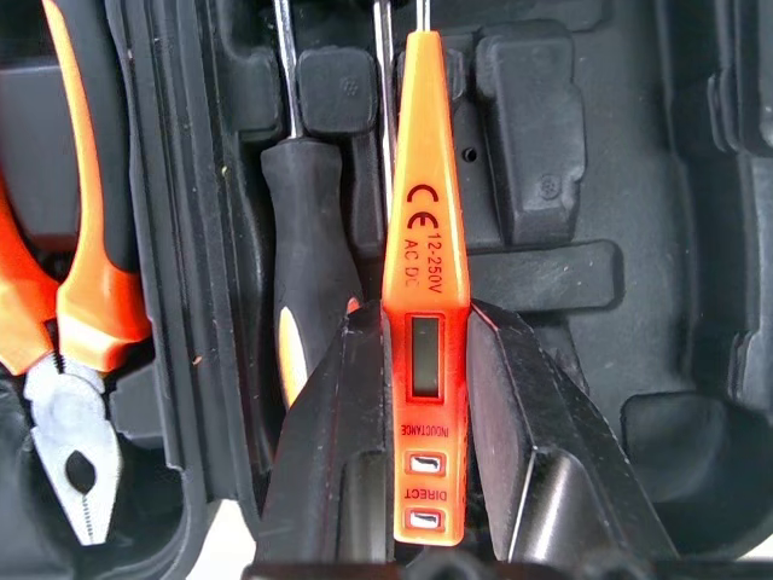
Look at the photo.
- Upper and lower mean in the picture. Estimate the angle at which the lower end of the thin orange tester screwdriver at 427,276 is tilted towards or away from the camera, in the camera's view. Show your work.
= Ends: lower 431,545; upper 422,0
Axis, upper to lower (right, down, forward): x=0.02, y=1.00, z=0.07
Result: 4 deg away
